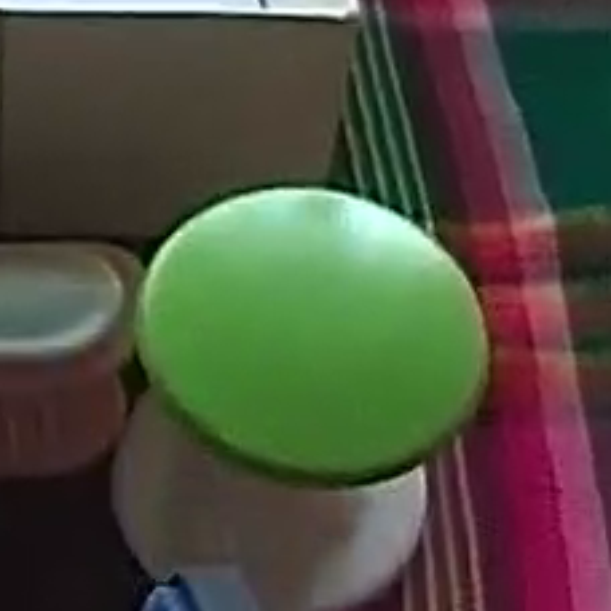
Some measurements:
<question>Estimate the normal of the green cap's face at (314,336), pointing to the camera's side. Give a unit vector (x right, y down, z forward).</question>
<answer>x=0.15, y=-0.61, z=-0.78</answer>
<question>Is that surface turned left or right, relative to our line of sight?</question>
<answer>right</answer>
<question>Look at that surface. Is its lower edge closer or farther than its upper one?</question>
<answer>closer</answer>
